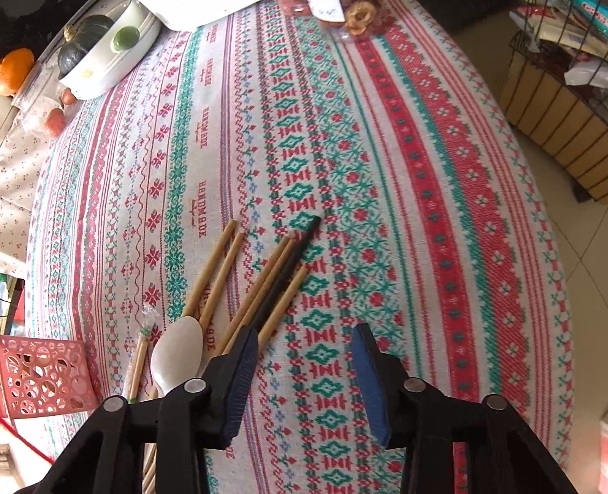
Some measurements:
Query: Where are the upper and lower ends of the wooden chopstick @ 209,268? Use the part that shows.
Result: 234,219 and 185,318
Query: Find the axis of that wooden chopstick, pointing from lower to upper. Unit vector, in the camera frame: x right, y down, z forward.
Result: x=0.47, y=-0.88, z=0.08
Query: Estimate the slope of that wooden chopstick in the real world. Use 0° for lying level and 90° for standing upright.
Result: 1°
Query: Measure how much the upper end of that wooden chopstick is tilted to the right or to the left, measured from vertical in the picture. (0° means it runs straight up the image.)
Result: to the right by 26°
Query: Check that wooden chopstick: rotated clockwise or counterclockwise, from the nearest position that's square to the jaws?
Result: clockwise
